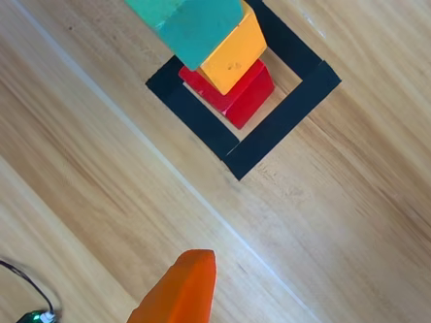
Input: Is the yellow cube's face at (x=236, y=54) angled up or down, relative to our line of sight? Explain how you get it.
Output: Normal (right, down, forward): [0.64, 0.64, -0.42]
Result: down
